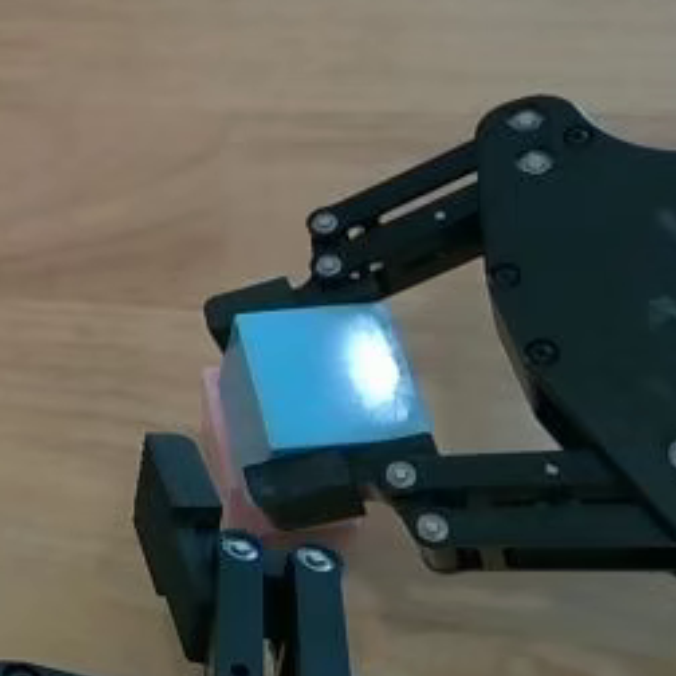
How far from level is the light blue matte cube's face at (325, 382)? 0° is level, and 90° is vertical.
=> 3°
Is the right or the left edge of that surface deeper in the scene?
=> right
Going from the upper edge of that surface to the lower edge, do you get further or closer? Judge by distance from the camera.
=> closer
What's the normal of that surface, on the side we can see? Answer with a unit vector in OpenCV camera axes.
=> x=0.14, y=-0.52, z=-0.84
